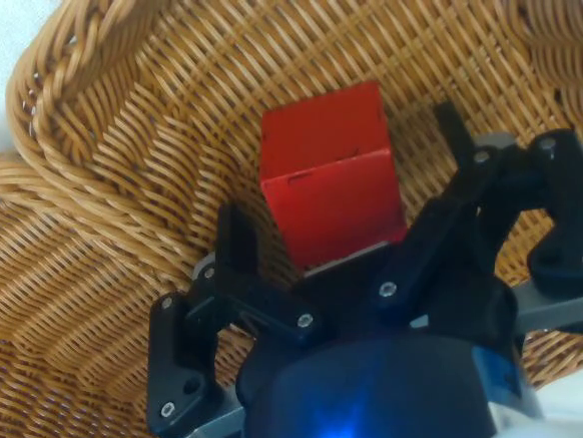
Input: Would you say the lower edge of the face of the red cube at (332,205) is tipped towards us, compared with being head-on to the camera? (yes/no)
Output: No
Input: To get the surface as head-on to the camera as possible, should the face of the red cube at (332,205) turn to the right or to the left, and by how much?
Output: Turn it 3° left
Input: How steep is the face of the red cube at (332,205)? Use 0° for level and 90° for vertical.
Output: 4°
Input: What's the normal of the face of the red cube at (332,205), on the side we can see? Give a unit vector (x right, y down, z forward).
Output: x=0.00, y=0.70, z=-0.72
